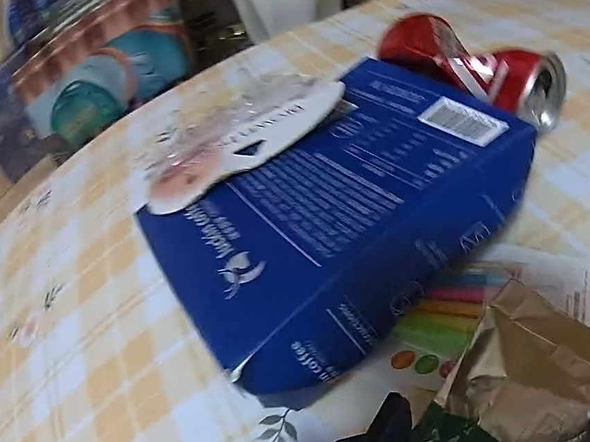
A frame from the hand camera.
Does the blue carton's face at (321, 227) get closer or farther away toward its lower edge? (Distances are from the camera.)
closer

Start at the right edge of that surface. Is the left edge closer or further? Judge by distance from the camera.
further

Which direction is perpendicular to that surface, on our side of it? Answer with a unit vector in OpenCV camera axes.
(-0.29, -0.71, -0.64)

